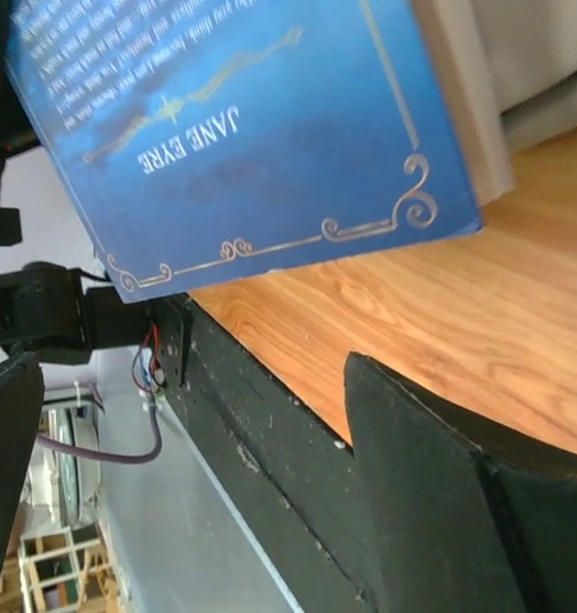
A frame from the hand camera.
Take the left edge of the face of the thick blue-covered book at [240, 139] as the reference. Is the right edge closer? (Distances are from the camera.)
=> yes
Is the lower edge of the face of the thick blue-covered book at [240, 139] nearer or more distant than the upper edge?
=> more distant
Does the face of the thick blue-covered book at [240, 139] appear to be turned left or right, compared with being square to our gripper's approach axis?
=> left
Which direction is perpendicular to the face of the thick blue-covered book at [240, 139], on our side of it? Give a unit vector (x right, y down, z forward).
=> (-0.48, 0.50, -0.73)
